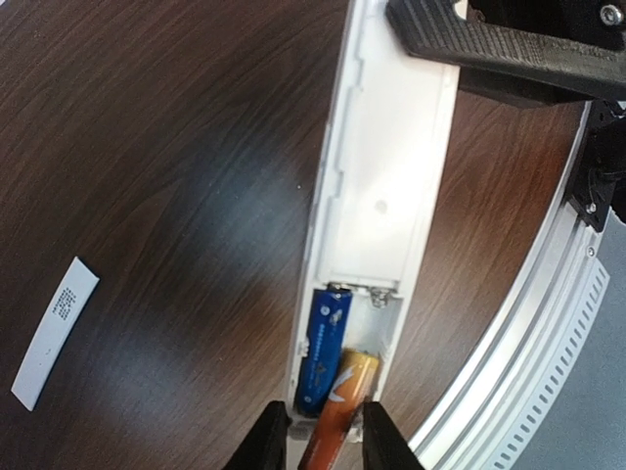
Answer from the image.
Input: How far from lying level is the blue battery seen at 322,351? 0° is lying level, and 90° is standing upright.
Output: 19°
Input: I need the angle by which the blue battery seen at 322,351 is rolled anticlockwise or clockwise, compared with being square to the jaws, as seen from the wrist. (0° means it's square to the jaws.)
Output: clockwise by 9°
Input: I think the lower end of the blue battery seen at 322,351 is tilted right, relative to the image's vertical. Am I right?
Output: no
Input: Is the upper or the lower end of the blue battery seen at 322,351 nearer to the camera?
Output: upper
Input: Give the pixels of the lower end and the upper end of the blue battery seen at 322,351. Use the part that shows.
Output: 309,416 and 334,287
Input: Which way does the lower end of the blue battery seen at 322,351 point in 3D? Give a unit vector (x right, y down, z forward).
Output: x=-0.16, y=0.97, z=0.19
